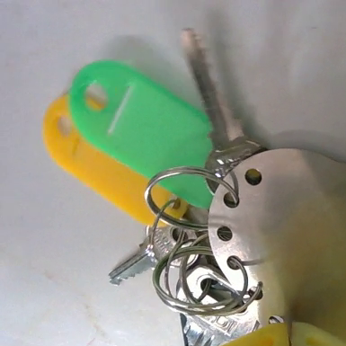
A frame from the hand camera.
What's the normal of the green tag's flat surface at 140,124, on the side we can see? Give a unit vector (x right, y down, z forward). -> (-0.35, 0.11, -0.93)
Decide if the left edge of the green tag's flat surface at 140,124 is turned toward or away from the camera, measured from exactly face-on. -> Away.
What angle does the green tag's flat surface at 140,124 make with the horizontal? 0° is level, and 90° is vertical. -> 13°.
